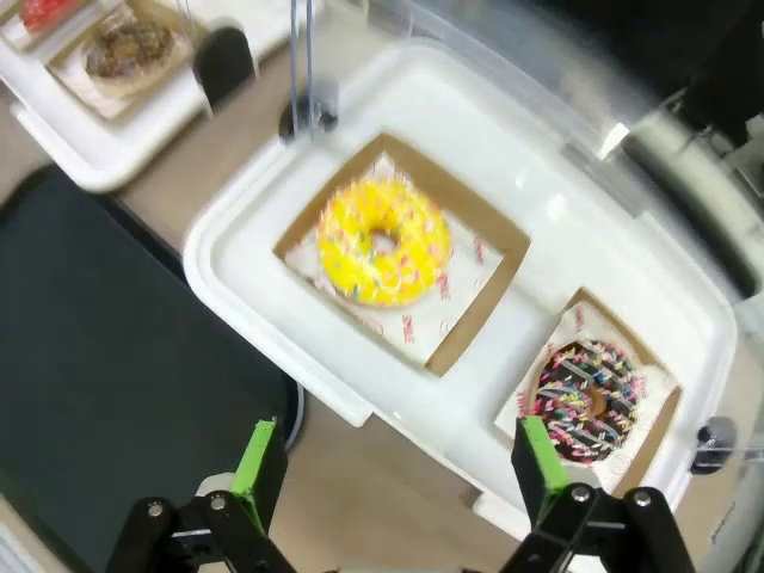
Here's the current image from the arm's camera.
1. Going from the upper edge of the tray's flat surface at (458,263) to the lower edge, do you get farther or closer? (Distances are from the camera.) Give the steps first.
Normal (right, down, forward): (0.15, -0.26, -0.95)
Result: closer
